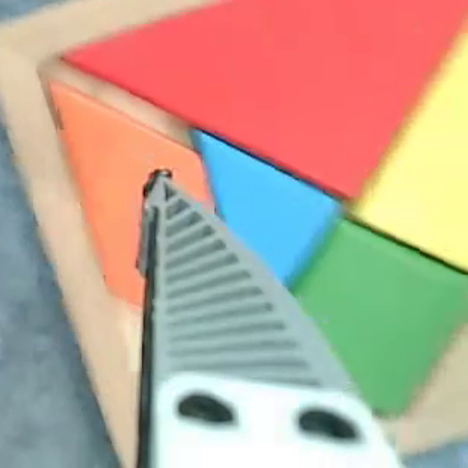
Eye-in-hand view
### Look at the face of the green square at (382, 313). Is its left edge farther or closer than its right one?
closer

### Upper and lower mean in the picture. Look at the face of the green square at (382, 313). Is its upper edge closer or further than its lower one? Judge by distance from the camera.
closer

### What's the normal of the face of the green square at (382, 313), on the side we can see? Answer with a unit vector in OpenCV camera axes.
[0.27, 0.32, -0.91]

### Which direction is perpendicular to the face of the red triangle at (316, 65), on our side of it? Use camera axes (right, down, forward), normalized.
[0.28, 0.30, -0.91]

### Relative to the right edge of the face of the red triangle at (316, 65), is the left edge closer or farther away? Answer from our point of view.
closer

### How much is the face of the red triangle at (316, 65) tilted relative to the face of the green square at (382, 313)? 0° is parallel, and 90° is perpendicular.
1 degree

